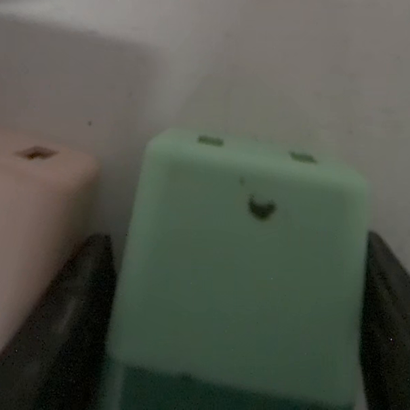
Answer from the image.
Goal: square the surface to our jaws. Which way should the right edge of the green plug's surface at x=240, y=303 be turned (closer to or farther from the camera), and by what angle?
Turn it closer to the camera by 1 degree.
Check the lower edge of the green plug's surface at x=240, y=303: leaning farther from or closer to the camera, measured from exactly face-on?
Farther from the camera.
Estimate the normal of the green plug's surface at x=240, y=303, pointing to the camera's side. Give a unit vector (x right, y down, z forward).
x=-0.03, y=0.23, z=-0.97
